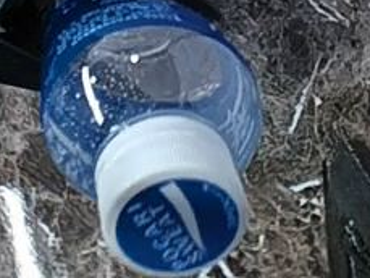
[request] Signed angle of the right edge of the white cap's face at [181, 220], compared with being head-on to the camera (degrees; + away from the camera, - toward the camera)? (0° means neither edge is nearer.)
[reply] 6
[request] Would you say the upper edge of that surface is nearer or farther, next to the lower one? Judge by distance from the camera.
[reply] Nearer
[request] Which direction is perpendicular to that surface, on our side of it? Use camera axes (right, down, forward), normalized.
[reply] x=0.09, y=0.43, z=-0.90
